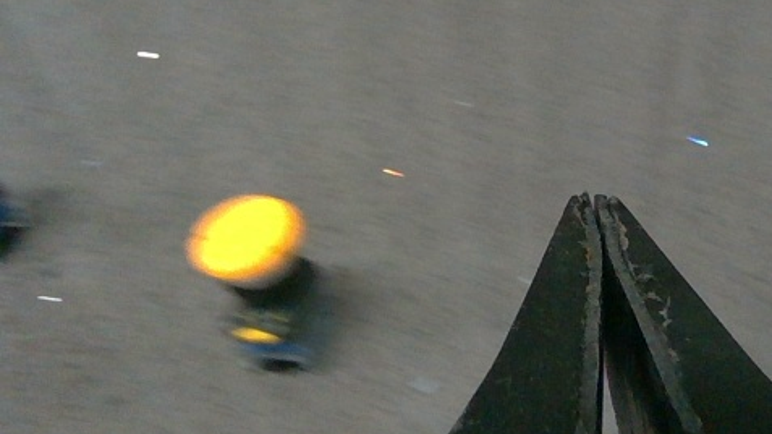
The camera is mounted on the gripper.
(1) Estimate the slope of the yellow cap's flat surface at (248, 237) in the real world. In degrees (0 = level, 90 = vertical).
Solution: 4 degrees
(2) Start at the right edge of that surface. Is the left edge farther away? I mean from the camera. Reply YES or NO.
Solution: YES
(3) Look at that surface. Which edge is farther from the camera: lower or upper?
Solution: upper
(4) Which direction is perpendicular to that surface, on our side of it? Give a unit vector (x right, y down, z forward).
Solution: x=-0.12, y=-0.62, z=-0.77
